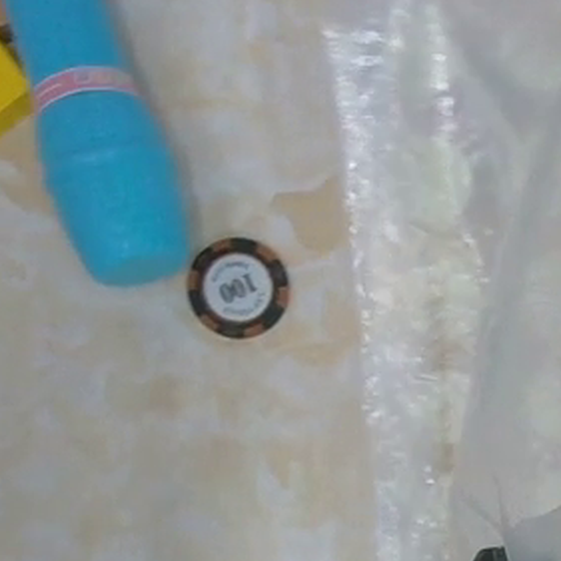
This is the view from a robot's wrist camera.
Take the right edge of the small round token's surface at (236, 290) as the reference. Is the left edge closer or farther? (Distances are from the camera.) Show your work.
Normal (right, down, forward): x=-0.17, y=-0.14, z=-0.98
Result: farther
